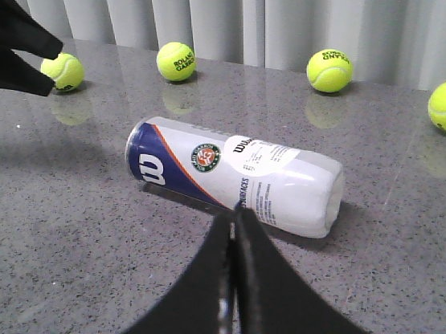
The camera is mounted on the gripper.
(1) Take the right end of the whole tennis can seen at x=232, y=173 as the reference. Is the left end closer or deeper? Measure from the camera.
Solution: deeper
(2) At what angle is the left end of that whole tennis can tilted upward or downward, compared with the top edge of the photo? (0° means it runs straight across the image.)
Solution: 16 degrees up
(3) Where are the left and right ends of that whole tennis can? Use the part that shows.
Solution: x=127, y=143 and x=339, y=205
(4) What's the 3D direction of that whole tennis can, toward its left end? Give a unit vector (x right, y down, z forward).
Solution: (-0.87, -0.25, 0.42)
